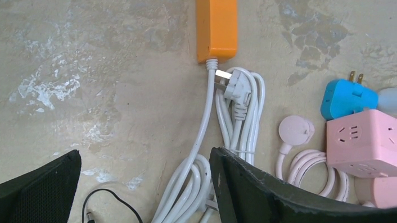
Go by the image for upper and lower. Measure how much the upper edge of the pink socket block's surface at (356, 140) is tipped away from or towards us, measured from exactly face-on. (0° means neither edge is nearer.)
Away by 19°

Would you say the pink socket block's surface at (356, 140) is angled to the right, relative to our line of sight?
No

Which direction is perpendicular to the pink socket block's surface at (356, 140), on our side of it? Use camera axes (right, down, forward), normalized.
(-0.90, -0.31, -0.32)

